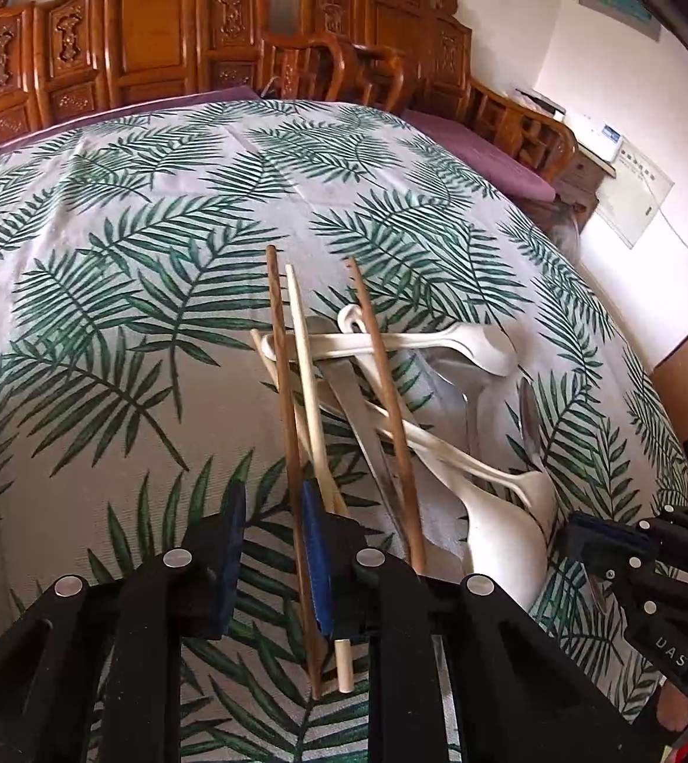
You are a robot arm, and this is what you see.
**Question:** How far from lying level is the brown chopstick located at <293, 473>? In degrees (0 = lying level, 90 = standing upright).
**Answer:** 2°

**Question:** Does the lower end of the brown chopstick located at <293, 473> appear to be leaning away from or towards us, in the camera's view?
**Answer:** towards

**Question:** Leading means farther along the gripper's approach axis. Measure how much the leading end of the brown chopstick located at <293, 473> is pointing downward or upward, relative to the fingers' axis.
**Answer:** up by 48°

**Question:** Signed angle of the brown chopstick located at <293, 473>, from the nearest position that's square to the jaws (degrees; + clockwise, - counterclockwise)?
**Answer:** -6

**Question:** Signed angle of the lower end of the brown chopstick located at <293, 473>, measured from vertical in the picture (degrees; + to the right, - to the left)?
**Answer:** 6

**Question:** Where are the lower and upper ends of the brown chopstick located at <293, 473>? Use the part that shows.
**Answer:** <315, 699> and <268, 245>

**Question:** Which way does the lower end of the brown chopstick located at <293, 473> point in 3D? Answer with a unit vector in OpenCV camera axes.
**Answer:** (0.17, 0.87, -0.46)

